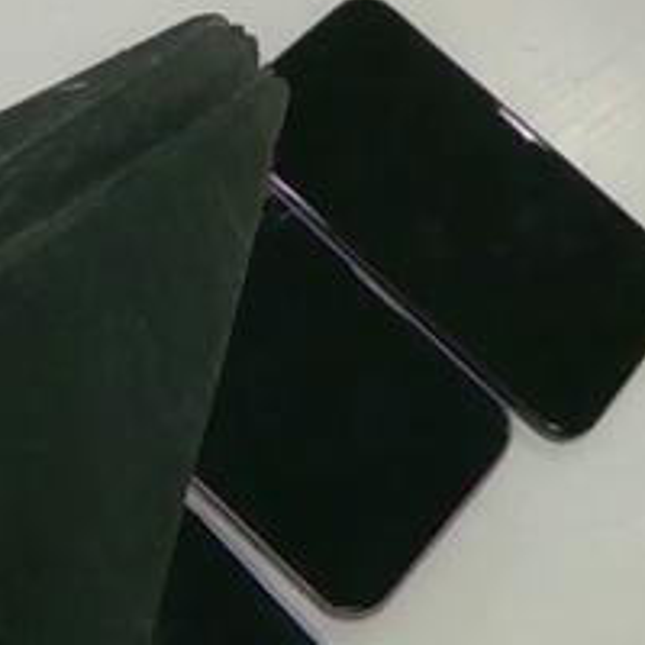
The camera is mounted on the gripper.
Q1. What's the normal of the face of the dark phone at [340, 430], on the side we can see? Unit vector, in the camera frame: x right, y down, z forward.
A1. x=0.17, y=-0.31, z=-0.94

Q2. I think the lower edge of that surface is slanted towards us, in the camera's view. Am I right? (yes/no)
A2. yes

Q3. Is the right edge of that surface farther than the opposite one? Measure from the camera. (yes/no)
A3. yes

